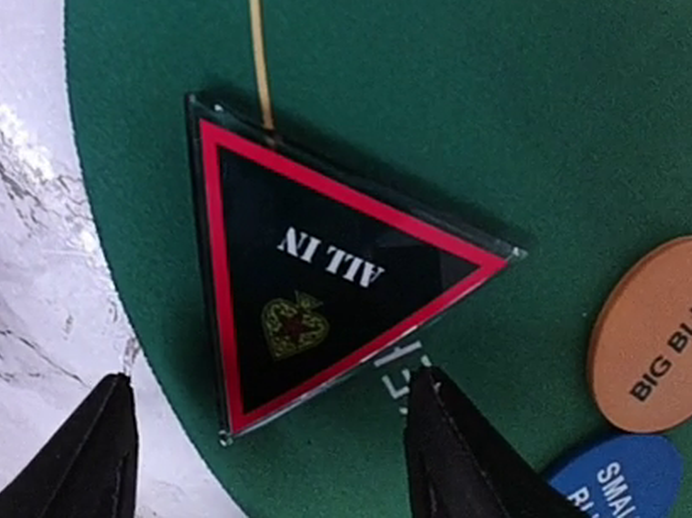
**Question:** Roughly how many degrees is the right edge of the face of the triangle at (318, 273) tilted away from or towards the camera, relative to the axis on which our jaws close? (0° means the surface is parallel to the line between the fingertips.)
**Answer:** Towards by 4°

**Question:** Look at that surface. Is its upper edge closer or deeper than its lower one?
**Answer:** Closer

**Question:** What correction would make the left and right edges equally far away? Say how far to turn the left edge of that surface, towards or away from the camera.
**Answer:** Turn it away from the camera by 1°

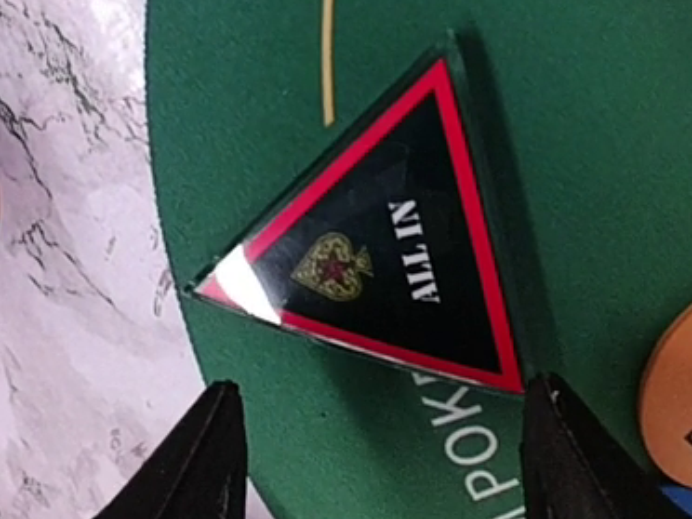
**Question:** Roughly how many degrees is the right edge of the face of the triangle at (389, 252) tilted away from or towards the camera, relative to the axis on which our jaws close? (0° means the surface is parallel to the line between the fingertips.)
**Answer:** Towards by 8°

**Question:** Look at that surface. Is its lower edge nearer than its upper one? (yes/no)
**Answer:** No

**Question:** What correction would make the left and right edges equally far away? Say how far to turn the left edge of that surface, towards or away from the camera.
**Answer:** Turn it towards the camera by 7°

